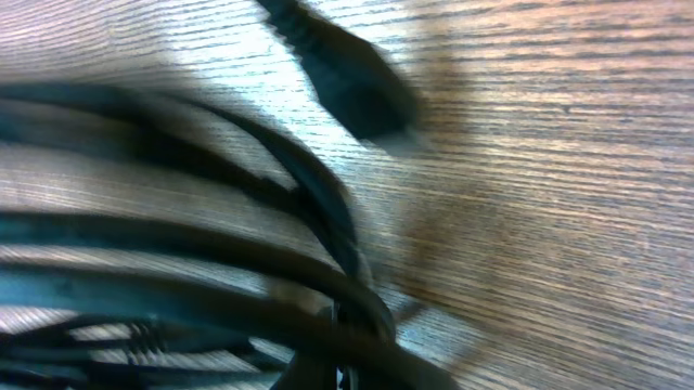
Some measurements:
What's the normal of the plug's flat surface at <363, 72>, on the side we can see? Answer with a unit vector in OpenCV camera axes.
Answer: (-0.49, 0.12, -0.86)
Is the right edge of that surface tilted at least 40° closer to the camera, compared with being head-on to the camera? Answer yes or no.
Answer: no
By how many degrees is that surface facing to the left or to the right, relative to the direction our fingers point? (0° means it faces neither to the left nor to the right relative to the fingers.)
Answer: to the left by 31°
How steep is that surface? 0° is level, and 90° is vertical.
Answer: 0°
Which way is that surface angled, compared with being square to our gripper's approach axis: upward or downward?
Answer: upward
